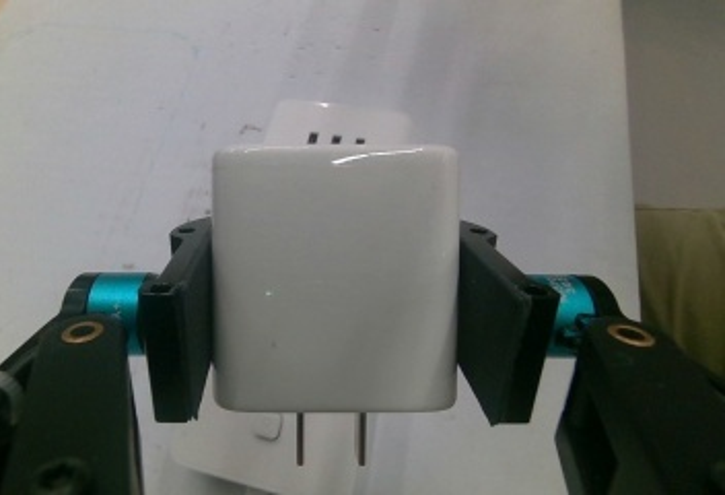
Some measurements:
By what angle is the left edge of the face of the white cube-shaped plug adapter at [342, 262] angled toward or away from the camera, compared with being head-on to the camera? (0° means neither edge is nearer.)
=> Toward the camera by 5°
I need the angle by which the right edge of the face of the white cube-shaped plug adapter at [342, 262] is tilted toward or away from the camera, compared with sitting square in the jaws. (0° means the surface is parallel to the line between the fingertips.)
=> Toward the camera by 2°
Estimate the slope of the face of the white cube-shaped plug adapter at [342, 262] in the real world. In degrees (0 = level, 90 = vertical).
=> 25°
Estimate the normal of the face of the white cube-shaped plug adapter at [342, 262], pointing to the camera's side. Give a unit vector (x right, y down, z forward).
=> x=0.12, y=0.01, z=-0.99
